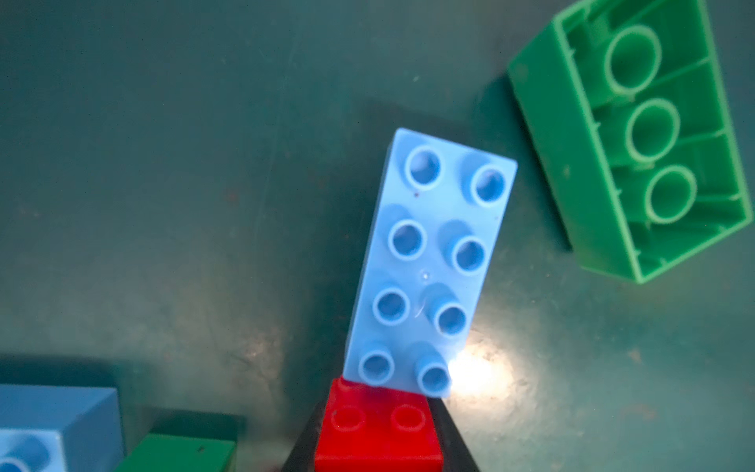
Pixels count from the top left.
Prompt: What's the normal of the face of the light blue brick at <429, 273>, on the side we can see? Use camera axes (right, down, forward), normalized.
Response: x=0.06, y=0.09, z=-0.99

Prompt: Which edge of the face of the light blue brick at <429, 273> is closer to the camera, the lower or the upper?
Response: The upper edge

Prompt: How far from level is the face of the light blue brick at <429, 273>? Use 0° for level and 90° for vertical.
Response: 2 deg

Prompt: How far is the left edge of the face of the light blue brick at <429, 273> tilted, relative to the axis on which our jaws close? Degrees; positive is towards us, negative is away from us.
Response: 1

